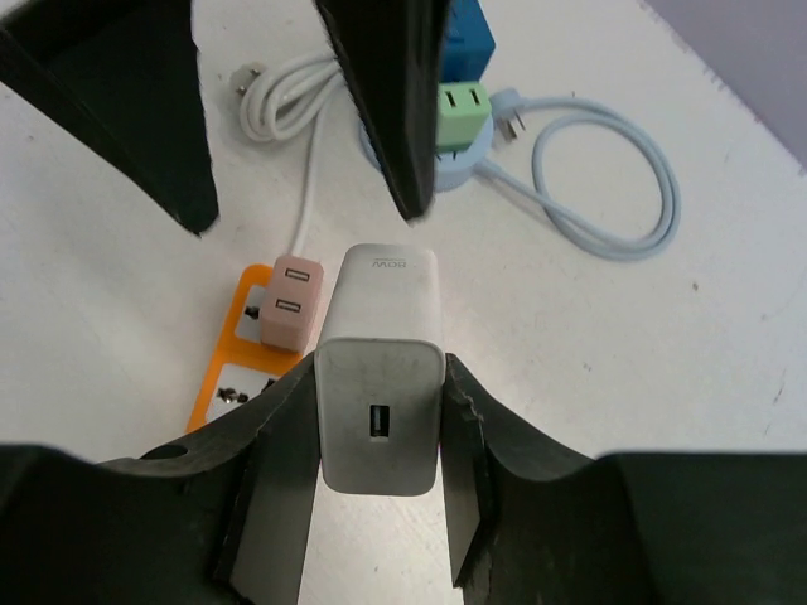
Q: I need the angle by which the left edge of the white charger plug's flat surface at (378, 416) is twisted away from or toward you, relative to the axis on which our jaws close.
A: 0 degrees
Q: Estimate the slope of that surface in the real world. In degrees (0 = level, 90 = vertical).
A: 46 degrees
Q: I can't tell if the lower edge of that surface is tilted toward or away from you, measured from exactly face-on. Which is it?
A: away
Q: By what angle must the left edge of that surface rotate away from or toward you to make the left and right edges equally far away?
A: turn it toward me by 3 degrees
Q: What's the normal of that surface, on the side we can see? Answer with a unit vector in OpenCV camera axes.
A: (0.00, 0.41, -0.91)
